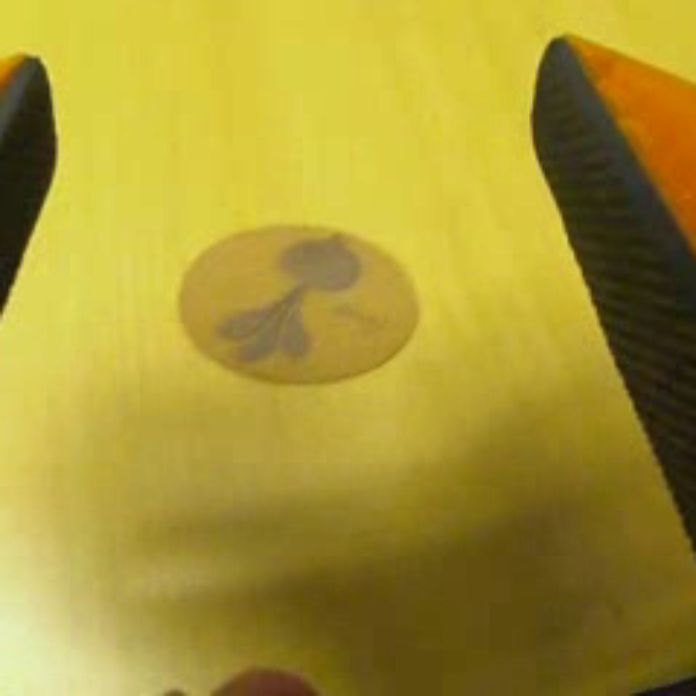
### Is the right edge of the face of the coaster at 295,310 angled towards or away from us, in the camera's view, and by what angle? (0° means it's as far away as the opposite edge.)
away from us by 4°

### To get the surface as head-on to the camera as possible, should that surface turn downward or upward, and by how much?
turn it downward by 26°

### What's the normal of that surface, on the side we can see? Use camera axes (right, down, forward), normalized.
x=0.10, y=-0.39, z=-0.92

